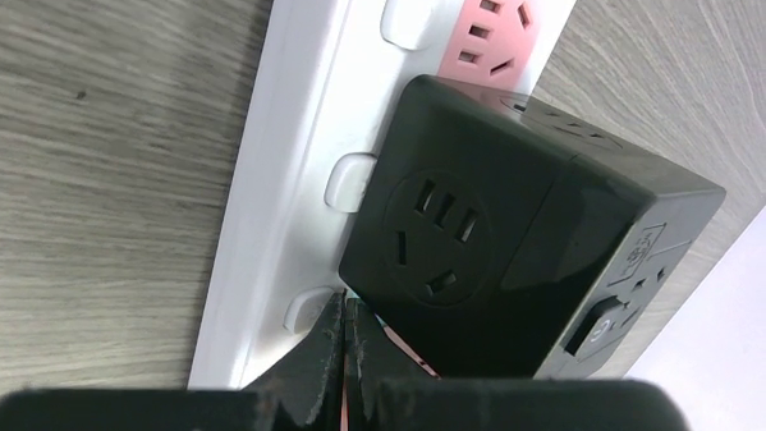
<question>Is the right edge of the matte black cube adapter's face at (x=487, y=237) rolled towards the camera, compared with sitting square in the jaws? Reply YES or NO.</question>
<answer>YES</answer>
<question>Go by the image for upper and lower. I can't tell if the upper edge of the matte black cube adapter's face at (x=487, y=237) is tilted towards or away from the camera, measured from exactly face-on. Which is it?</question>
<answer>Towards the camera.</answer>
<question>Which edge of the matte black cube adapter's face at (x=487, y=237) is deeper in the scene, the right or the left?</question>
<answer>The left edge.</answer>
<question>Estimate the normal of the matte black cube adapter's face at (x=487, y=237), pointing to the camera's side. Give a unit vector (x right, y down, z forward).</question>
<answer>[-0.69, 0.09, -0.72]</answer>
